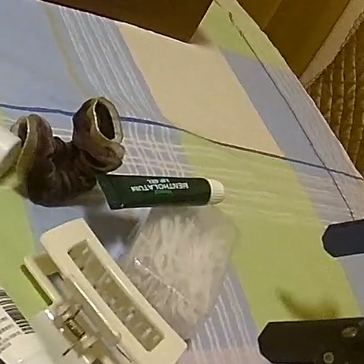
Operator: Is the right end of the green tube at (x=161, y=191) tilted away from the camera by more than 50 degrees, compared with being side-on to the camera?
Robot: No
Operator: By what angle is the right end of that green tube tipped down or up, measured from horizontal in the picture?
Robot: Down by 1 degree
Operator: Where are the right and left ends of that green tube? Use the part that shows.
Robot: (x=223, y=193) and (x=98, y=191)
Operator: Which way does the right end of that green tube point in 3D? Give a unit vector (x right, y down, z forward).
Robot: [0.83, 0.01, 0.55]
